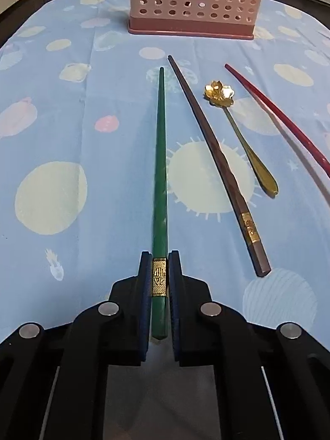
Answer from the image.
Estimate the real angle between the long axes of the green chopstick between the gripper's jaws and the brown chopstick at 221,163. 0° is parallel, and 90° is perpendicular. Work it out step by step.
Ends: upper 160,67; lower 159,339
Axis, lower to upper (right, down, forward): (-0.01, -0.86, 0.52)
Other ends: upper 168,55; lower 265,275
Other axis, lower to upper: (-0.22, -0.88, 0.43)
Result: 13°.
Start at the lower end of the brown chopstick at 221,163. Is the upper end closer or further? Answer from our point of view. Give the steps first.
Ends: upper 168,55; lower 265,275
Axis, lower to upper (right, down, forward): (-0.22, -0.88, 0.43)
Result: Further.
